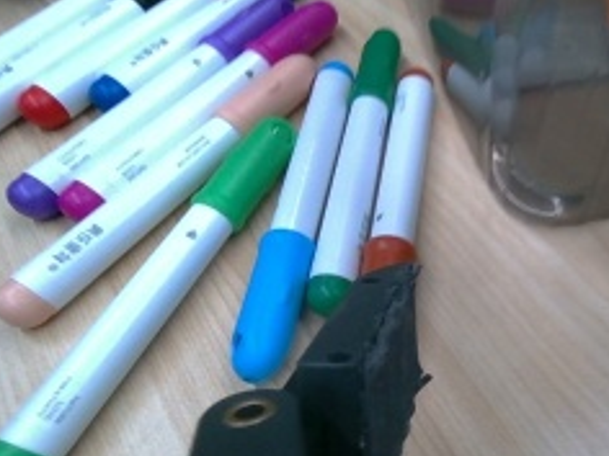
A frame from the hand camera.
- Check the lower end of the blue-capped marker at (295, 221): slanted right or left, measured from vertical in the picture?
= Left
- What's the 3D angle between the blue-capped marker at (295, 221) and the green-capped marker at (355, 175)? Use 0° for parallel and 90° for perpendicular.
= 1°
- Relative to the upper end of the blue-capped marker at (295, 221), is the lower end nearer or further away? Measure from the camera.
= Nearer
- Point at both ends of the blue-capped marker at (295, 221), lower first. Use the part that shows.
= (249, 382) and (340, 62)
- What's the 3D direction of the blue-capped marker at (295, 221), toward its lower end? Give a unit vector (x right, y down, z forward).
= (-0.21, 0.80, -0.57)
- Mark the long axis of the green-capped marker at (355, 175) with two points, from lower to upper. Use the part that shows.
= (322, 315) and (390, 30)
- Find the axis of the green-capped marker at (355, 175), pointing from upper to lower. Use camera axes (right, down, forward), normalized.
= (-0.22, 0.80, -0.55)
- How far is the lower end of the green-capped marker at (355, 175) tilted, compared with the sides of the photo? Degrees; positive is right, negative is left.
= -13
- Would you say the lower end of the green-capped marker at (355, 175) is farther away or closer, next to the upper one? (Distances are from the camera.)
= Closer
